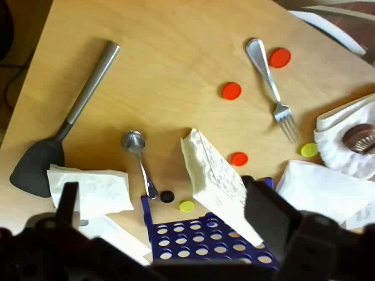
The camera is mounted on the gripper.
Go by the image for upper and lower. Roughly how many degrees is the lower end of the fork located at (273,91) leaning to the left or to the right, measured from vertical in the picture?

24 degrees right.

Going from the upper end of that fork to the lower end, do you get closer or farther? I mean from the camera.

Farther.

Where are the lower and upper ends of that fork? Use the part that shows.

(296,142) and (251,40)

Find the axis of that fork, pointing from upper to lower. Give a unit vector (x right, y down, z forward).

(0.45, 0.70, 0.56)

